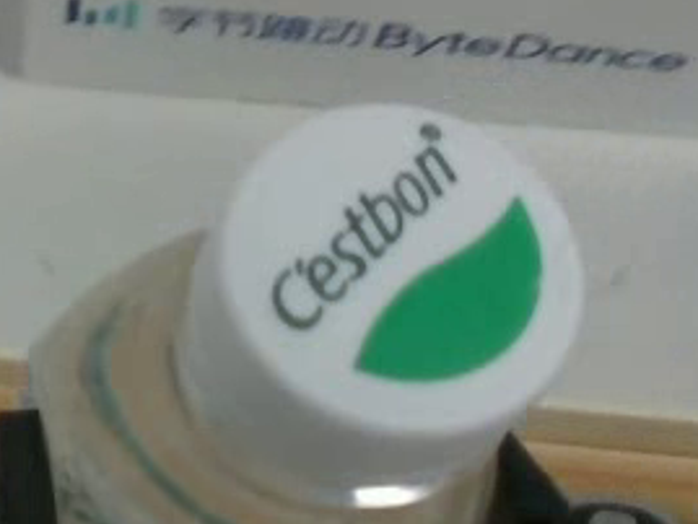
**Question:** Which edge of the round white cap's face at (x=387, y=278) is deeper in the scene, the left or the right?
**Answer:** the right edge

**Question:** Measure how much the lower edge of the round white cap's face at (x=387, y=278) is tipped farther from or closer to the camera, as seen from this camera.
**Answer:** closer to the camera by 23°

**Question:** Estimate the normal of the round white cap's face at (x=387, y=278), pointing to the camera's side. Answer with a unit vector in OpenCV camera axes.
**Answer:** (0.21, -0.39, -0.90)

